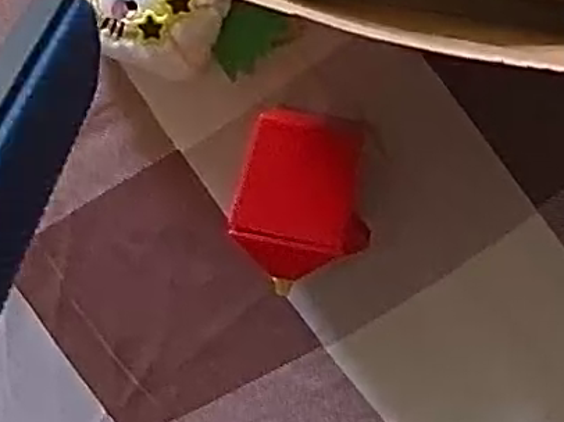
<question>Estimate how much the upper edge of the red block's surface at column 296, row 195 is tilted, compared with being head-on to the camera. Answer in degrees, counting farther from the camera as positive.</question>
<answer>-7</answer>
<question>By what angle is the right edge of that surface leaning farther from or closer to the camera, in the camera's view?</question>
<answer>closer by 6 degrees</answer>
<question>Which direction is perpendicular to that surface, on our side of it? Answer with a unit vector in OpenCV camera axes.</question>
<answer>x=-0.11, y=0.14, z=-0.98</answer>
